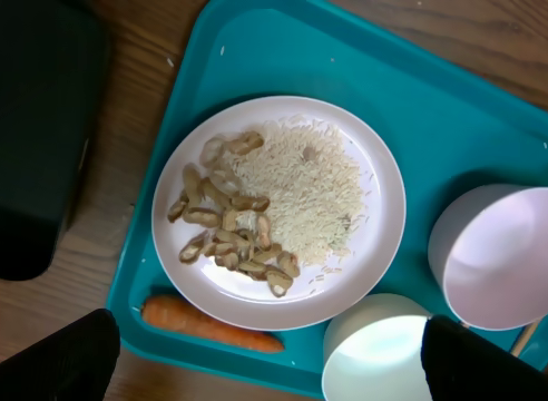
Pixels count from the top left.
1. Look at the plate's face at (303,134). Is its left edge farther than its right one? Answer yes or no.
no
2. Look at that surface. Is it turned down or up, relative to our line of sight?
down
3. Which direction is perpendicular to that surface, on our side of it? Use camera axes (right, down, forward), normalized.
(0.10, 0.34, -0.93)
